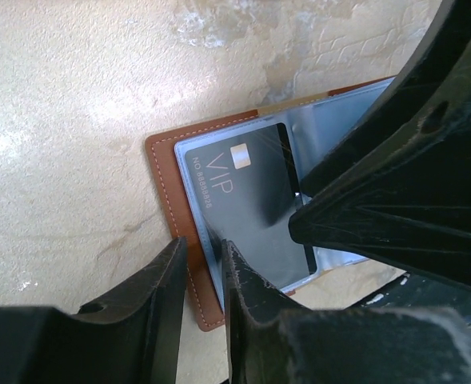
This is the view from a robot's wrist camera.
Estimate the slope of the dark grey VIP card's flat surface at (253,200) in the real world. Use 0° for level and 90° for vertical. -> 4 degrees
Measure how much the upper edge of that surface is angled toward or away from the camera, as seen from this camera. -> toward the camera by 9 degrees
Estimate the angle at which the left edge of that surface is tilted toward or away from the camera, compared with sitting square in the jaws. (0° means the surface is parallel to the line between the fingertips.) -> toward the camera by 15 degrees
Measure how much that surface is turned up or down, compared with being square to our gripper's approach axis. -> up by 41 degrees
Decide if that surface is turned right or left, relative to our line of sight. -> right
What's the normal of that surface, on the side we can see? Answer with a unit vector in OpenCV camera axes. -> x=0.32, y=0.12, z=-0.94
